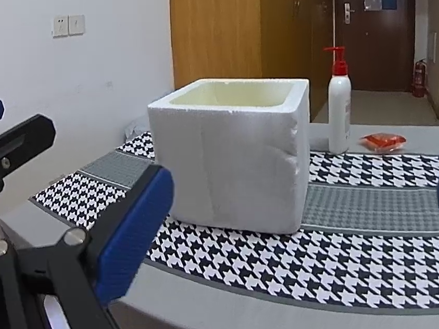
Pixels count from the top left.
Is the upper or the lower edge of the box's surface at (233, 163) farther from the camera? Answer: The lower edge.
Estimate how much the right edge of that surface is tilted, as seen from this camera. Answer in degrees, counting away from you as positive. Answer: -18
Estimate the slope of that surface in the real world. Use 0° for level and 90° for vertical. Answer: 89 deg.
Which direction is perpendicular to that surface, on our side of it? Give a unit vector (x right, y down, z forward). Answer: x=-0.32, y=0.43, z=-0.84
